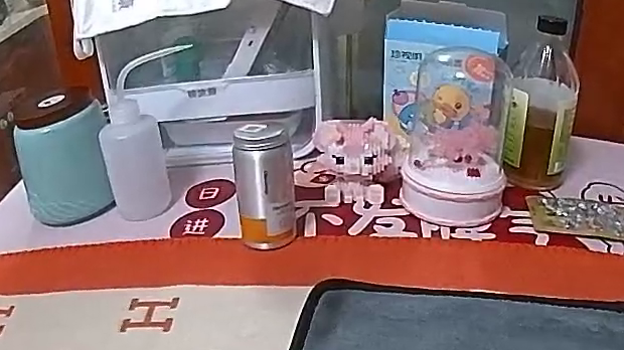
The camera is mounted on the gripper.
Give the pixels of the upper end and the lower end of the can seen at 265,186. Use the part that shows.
261,123 and 269,248
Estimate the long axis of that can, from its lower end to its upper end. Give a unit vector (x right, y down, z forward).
[-0.03, -0.93, -0.36]
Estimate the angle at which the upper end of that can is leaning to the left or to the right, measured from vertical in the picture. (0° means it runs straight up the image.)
To the left by 4 degrees
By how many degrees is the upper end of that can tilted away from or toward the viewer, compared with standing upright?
Away from the viewer by 6 degrees
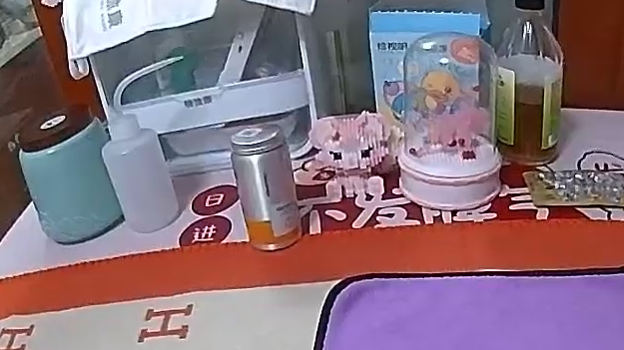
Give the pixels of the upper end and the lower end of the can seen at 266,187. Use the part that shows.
255,125 and 277,249
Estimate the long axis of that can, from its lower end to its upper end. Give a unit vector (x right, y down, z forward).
[-0.13, -0.93, -0.36]
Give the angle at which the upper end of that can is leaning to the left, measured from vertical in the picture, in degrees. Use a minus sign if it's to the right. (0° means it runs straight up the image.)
10
